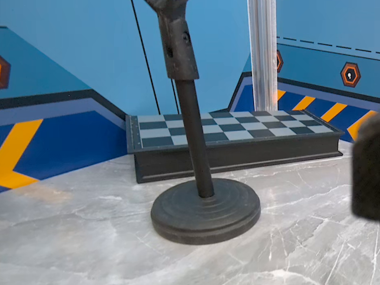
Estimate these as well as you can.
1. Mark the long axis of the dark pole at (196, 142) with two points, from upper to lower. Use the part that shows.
(183, 79) and (207, 197)
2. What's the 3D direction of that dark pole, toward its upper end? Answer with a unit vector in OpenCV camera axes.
(-0.14, -0.95, -0.28)
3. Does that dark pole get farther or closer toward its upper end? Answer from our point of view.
Closer.
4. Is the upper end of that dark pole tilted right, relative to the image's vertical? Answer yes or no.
No.
